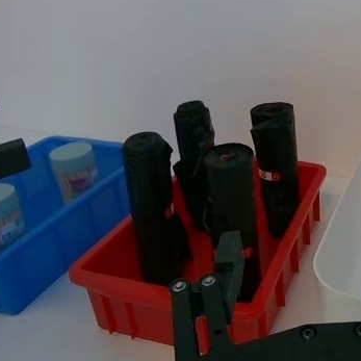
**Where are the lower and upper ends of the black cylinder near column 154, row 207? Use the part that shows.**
column 168, row 285 and column 140, row 132

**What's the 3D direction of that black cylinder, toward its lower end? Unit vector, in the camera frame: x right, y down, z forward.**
[0.13, 0.84, 0.52]

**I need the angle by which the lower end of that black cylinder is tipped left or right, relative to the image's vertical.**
right by 10 degrees

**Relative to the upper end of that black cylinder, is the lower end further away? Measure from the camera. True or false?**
true

